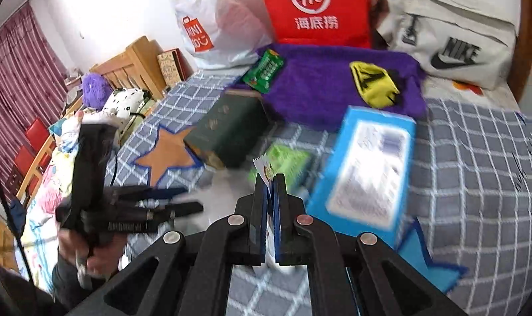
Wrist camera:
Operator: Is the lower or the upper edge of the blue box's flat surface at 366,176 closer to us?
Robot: Lower
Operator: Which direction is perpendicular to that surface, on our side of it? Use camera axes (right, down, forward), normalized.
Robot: (-0.30, -0.54, -0.79)
